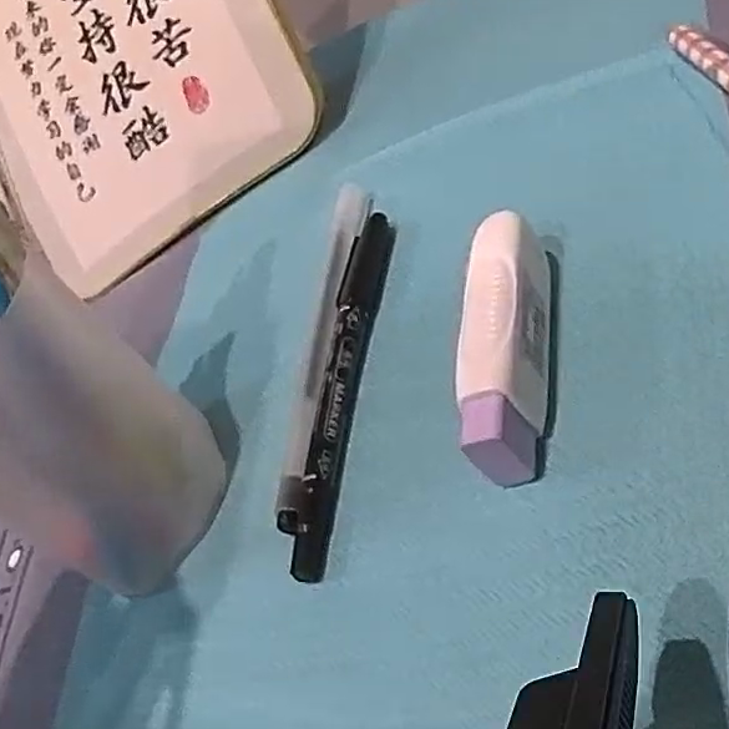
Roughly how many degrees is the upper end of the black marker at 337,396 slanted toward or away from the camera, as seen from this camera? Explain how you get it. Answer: Ends: upper 380,212; lower 309,582
Axis, lower to upper (right, down, forward): [0.15, -0.79, 0.60]
Result: Away from the camera by 36 deg.
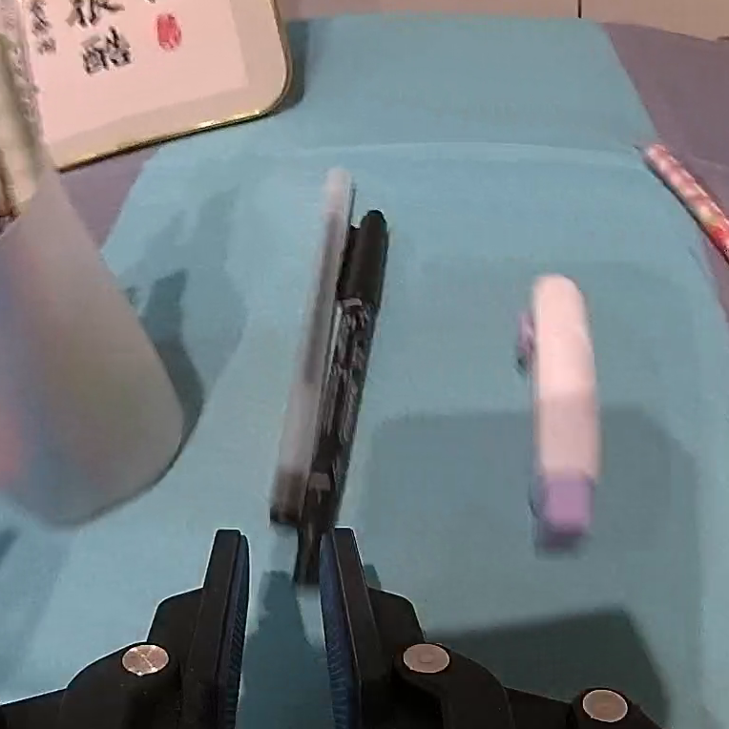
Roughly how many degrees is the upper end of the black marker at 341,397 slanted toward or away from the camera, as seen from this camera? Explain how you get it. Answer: Ends: upper 372,210; lower 307,583
Axis, lower to upper (right, down, forward): [0.13, -0.82, 0.56]
Result: Away from the camera by 35 deg.
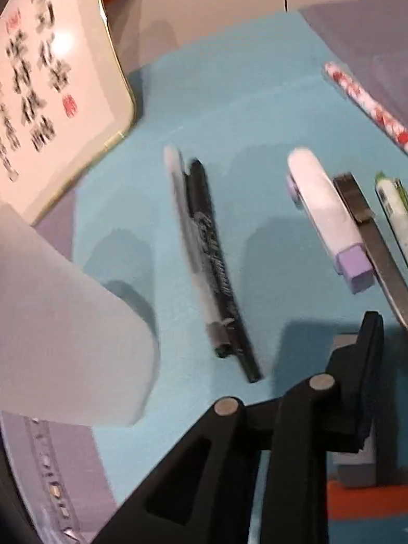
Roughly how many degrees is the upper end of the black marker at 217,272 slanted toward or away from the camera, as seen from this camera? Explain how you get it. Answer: Ends: upper 194,159; lower 256,381
Axis, lower to upper (right, down, forward): [-0.21, -0.83, 0.52]
Result: Away from the camera by 34 deg.
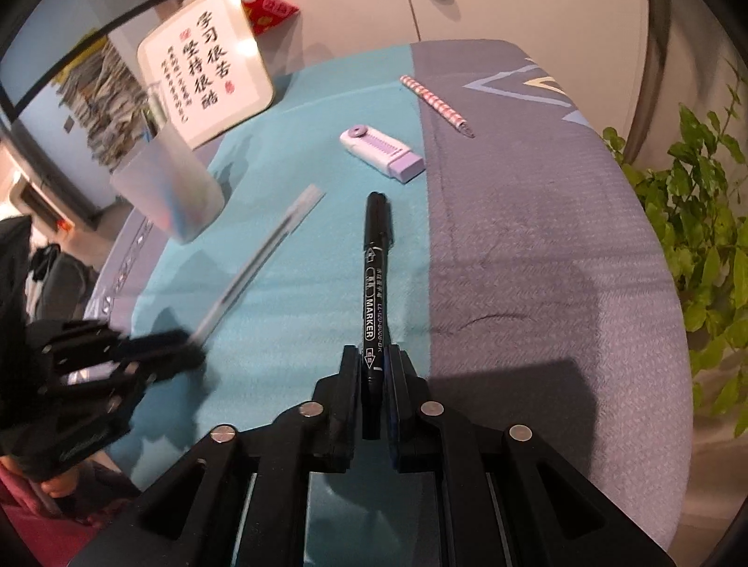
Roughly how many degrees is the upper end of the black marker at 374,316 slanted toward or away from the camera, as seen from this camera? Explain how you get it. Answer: Ends: upper 377,192; lower 370,439
Axis, lower to upper (right, down, forward): [0.02, -0.89, 0.45]
Result: Away from the camera by 25 deg.
